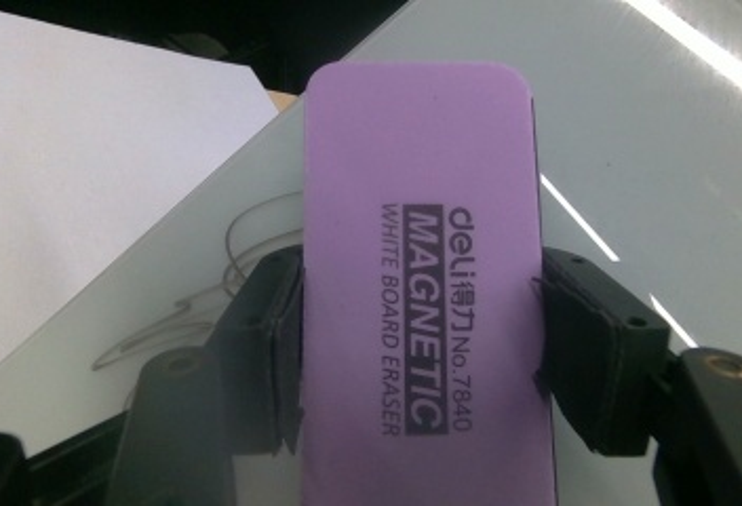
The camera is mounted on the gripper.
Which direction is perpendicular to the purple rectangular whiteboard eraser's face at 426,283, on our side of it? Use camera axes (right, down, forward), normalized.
x=-0.05, y=-0.11, z=-0.99

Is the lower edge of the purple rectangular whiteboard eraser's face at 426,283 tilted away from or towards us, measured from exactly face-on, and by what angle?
towards us by 2 deg

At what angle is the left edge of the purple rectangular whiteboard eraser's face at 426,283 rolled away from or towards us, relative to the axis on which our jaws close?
away from us by 2 deg

